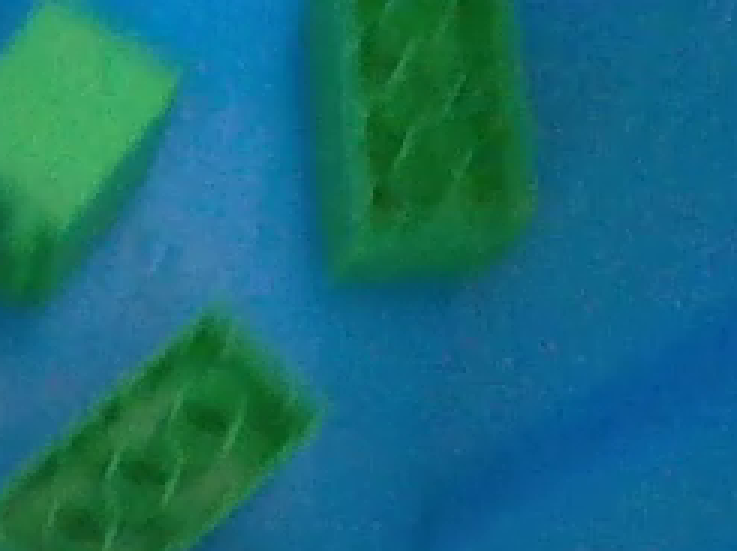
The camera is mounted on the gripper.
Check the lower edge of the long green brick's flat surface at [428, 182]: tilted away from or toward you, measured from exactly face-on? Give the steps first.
Normal (right, down, forward): [0.03, -0.42, -0.91]
Result: Toward.
